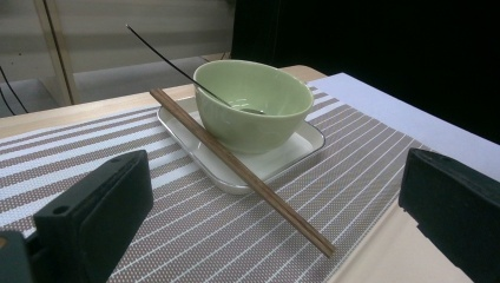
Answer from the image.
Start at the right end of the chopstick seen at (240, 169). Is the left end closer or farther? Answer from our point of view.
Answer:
Farther
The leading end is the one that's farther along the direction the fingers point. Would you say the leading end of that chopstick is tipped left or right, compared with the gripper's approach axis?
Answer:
Left
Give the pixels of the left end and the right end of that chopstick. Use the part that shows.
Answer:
(152, 89) and (333, 253)
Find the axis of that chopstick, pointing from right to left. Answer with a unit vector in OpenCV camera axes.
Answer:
[-0.68, -0.54, 0.50]
